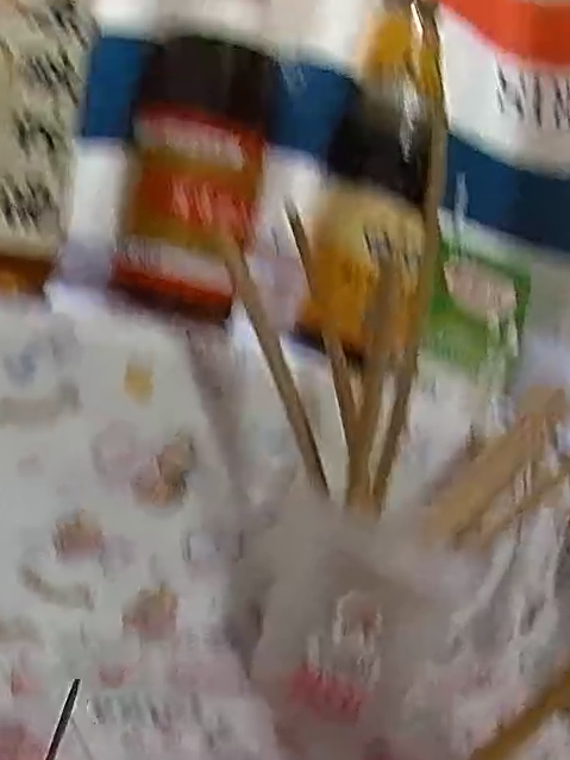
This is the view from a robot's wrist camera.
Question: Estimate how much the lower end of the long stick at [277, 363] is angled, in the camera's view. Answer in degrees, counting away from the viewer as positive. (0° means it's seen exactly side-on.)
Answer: 26

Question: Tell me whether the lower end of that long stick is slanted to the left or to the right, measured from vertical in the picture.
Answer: right

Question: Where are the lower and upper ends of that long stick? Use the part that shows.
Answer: [323, 495] and [221, 236]

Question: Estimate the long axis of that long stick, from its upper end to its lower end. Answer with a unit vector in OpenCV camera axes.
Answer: x=0.28, y=0.85, z=0.44

